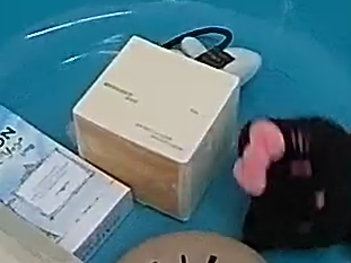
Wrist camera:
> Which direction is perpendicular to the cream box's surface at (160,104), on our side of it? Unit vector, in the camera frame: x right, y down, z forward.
x=0.00, y=-0.55, z=-0.84
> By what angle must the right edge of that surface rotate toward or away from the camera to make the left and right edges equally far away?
turn it away from the camera by 1 degree
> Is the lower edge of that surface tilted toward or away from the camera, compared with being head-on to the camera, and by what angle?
toward by 36 degrees
